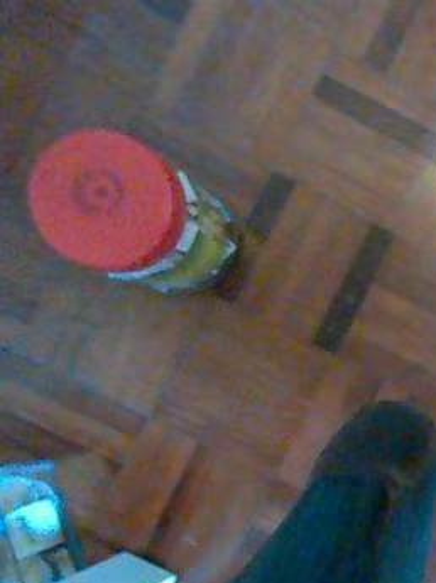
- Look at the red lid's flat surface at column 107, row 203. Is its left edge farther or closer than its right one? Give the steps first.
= Normal (right, down, forward): (-0.23, -0.05, -0.97)
Result: Farther.
